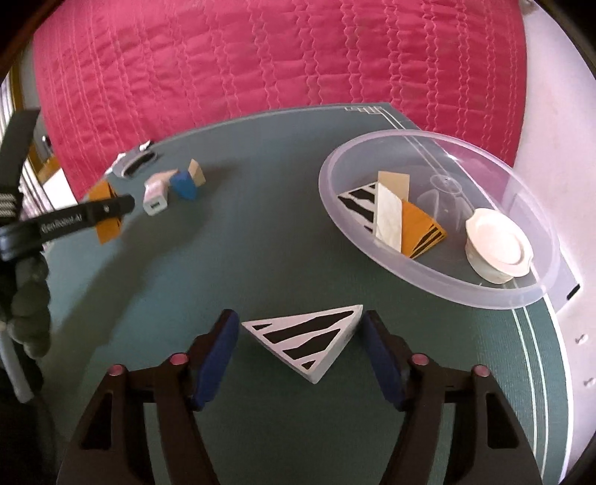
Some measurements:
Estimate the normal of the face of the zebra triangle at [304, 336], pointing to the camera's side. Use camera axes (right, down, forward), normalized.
(-0.12, -0.72, -0.69)
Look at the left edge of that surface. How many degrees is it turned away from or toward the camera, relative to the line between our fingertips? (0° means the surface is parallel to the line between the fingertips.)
away from the camera by 7°
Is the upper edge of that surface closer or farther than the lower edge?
farther
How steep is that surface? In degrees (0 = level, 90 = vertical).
3°
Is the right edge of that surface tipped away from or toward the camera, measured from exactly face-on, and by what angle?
toward the camera by 6°
